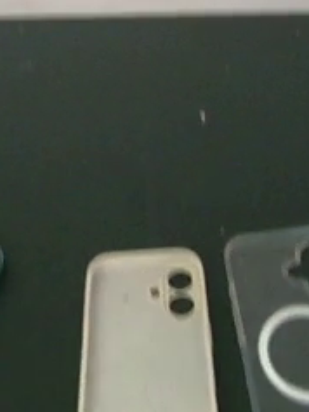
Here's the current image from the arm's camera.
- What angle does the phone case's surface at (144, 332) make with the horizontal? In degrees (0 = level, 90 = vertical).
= 0 degrees
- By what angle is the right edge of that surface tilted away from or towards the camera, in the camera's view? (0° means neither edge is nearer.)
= towards the camera by 7 degrees
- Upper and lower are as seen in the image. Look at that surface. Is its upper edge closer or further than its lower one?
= further
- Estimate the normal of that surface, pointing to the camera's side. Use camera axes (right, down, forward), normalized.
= [-0.09, -0.62, -0.78]
